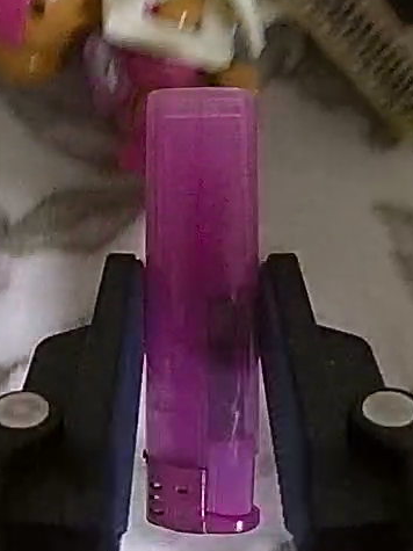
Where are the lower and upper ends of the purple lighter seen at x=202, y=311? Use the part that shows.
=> x=201, y=533 and x=203, y=87
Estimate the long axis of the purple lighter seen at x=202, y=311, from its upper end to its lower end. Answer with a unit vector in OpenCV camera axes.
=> [0.00, 1.00, 0.06]
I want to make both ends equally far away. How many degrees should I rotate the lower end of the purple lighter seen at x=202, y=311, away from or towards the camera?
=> turn it 7 degrees towards the camera
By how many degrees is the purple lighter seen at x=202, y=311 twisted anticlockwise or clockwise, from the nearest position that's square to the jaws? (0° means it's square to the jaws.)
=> 0 degrees
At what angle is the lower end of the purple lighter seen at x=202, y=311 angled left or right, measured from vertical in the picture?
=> 0 degrees
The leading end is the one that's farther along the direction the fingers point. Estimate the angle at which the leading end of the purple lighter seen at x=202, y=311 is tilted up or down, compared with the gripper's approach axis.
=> 63 degrees up
